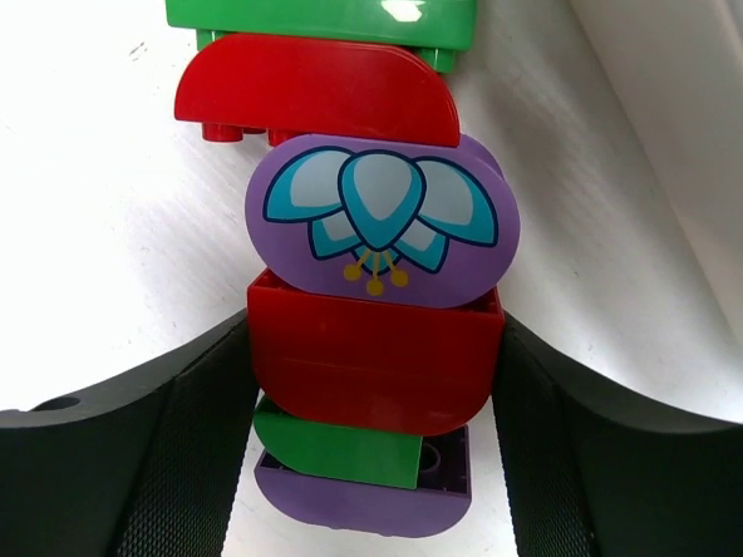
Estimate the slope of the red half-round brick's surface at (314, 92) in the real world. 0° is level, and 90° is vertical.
2 degrees.
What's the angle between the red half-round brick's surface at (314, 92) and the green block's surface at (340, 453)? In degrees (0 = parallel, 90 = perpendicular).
2 degrees.
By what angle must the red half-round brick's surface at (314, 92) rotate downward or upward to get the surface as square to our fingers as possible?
Turn it 31 degrees downward.
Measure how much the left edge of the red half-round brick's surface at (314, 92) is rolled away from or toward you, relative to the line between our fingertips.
6 degrees away from me.
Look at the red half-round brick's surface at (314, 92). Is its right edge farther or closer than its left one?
Closer.
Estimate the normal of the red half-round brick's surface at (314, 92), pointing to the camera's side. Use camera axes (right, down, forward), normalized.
x=-0.15, y=0.36, z=-0.92
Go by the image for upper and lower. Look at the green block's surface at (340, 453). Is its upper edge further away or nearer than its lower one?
Nearer.
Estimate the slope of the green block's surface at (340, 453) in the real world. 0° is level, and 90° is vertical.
3 degrees.
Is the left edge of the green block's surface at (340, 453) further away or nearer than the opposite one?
Further away.
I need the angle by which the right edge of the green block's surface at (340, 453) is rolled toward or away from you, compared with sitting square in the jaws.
6 degrees toward me.
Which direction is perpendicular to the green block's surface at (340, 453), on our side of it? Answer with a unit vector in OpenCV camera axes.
x=-0.16, y=0.34, z=-0.93
